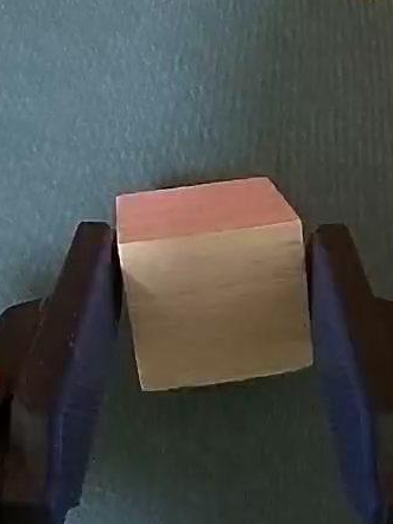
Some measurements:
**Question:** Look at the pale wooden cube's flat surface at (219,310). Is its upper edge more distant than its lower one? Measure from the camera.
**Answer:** nope

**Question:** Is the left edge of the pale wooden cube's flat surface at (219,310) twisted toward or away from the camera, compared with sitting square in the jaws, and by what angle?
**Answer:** toward by 3 degrees

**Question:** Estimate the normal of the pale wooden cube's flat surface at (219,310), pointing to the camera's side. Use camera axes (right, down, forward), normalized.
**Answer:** x=0.04, y=0.41, z=-0.91

